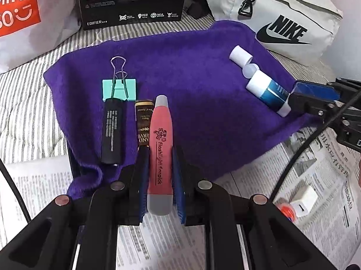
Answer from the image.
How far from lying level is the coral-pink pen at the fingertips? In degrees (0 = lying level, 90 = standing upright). 8°
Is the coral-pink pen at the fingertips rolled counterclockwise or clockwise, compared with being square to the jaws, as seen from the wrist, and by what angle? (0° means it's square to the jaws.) 1° clockwise
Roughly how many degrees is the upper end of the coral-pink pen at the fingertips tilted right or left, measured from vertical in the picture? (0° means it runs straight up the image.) 1° right
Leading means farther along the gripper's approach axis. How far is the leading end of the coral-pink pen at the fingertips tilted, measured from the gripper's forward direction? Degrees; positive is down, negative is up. -47
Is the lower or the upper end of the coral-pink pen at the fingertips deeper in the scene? the upper end
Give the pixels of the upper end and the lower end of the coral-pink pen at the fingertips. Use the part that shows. (161, 95) and (159, 215)
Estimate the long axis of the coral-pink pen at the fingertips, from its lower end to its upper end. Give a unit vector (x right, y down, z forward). [-0.03, -0.95, 0.31]
